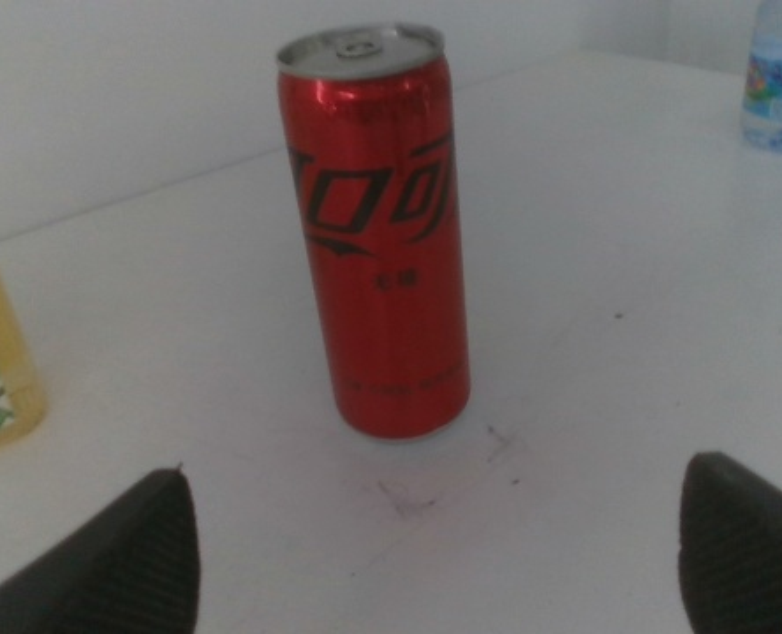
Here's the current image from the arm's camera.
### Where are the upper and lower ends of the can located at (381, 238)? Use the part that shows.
(358, 25) and (403, 438)

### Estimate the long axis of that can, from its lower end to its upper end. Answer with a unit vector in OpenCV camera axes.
x=-0.08, y=-0.79, z=-0.60

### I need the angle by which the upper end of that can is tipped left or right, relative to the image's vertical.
left by 6°

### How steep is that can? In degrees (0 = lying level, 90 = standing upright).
84°

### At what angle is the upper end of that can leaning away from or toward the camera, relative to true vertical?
toward by 6°

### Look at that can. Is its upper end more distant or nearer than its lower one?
nearer

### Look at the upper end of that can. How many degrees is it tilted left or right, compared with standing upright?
0°

